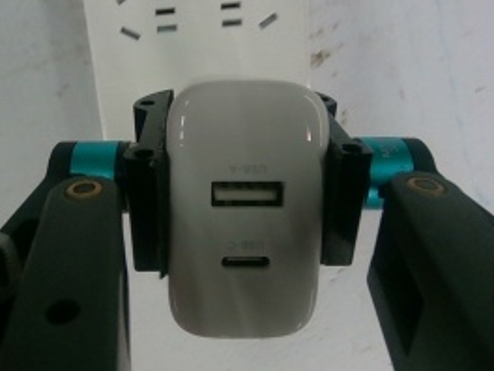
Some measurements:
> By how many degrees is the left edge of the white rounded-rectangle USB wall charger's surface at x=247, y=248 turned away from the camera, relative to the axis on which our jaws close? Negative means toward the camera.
3
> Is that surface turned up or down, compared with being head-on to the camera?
Down.
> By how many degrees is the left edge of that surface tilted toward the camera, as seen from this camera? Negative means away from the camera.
5
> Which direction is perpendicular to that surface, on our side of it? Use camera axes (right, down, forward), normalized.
[0.07, 0.31, -0.95]
